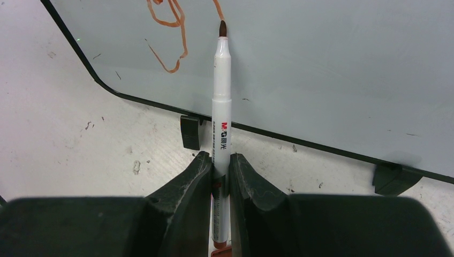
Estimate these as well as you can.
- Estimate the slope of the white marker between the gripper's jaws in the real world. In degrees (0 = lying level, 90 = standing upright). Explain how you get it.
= Ends: upper (223,20); lower (219,248)
Axis, lower to upper (right, down, forward): (0.02, -0.96, -0.29)
Up: (-0.15, -0.09, -0.98)
Result: 22 degrees
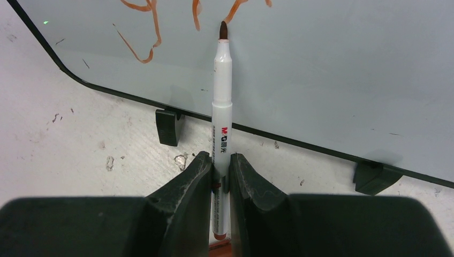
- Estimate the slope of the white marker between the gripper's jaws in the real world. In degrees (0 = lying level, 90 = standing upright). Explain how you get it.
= Ends: upper (223,21); lower (220,239)
Axis, lower to upper (right, down, forward): (0.02, -0.91, -0.41)
Up: (-0.08, -0.05, -1.00)
Result: 27 degrees
